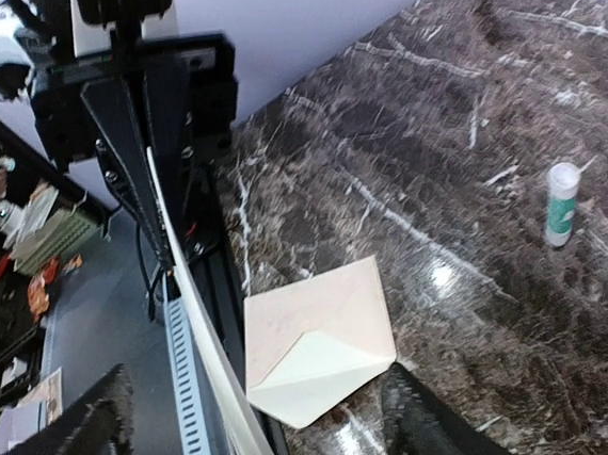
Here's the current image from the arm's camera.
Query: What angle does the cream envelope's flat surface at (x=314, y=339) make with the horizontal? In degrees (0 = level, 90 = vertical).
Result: 0 deg
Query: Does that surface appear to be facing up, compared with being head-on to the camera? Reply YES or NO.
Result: YES
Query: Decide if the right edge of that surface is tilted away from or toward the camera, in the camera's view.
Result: toward
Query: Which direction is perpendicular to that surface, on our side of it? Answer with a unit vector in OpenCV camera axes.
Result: x=-0.46, y=-0.52, z=-0.72
